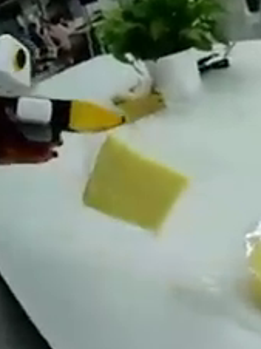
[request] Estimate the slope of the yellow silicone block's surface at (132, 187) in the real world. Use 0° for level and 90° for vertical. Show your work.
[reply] Normal (right, down, forward): (-0.11, 0.08, -0.99)
Up: (-0.32, -0.81, -0.49)
Result: 63°.
